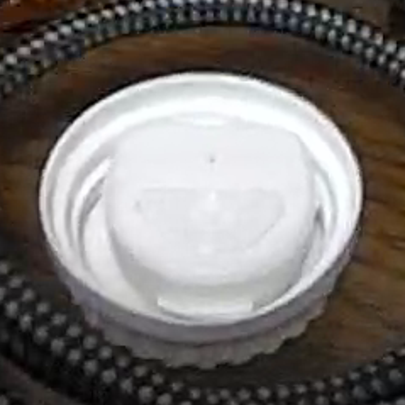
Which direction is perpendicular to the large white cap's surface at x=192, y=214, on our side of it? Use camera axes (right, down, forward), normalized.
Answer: [-0.01, -0.54, -0.84]
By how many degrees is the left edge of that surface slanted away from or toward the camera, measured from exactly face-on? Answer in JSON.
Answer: {"direction": "away", "degrees": 1}
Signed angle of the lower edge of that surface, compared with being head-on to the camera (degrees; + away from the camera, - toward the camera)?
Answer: -32
